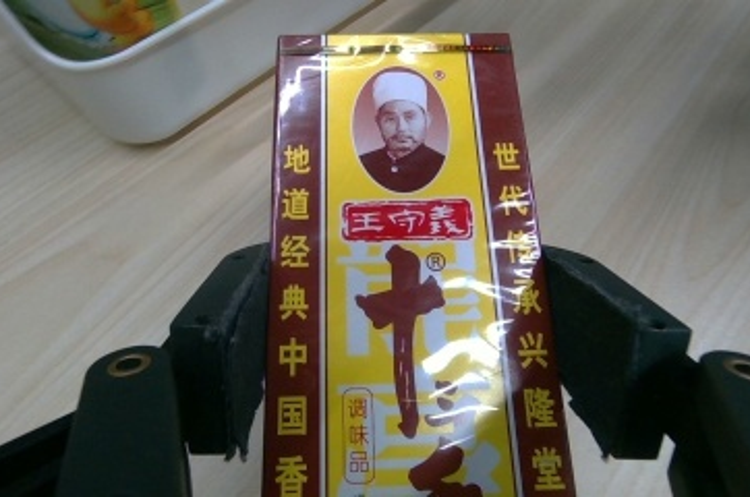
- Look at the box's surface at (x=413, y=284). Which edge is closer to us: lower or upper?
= lower
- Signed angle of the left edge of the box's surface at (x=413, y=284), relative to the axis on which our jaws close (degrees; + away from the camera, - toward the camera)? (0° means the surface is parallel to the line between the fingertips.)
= -2
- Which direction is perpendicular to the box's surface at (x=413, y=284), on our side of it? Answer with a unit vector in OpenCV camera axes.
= (0.04, -0.29, -0.96)
